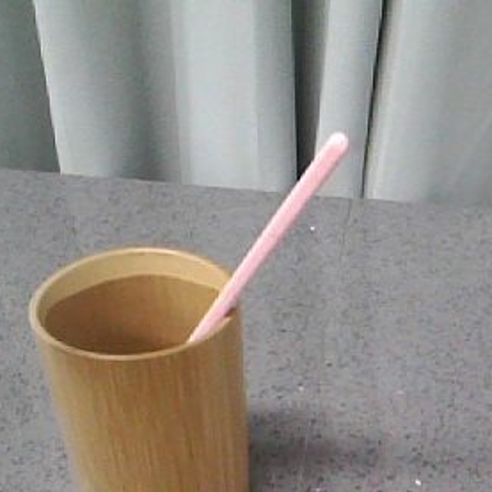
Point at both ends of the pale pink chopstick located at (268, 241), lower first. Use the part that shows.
(193, 343) and (344, 135)
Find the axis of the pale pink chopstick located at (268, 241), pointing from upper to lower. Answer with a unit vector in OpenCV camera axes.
[-0.46, 0.64, 0.61]
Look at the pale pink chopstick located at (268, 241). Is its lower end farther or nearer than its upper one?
Farther
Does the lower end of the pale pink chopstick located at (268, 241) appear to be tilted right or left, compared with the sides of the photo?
Left
